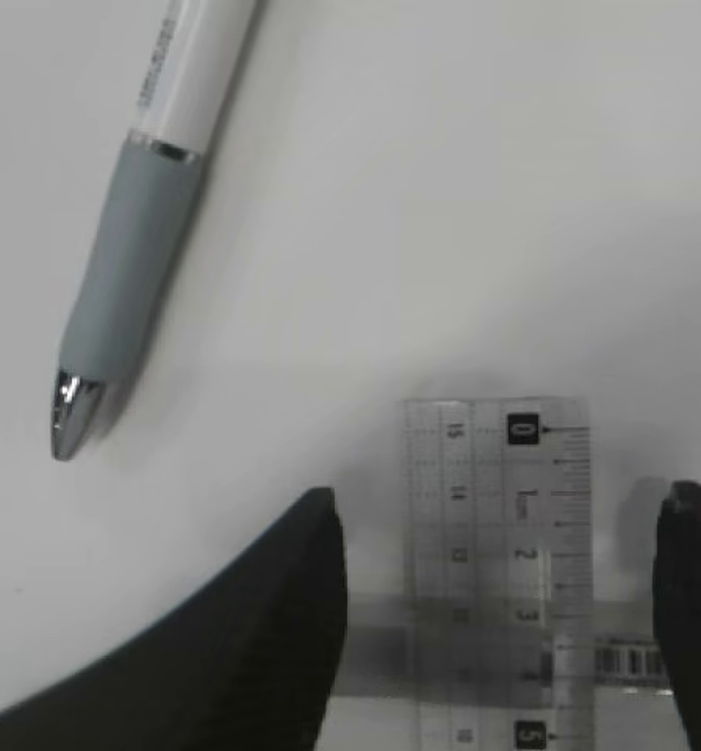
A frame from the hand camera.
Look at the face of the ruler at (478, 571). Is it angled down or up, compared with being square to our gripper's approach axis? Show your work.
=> Normal (right, down, forward): (-0.34, 0.13, -0.93)
Fingers: (0.15, -0.45, 0.88)
Result: up
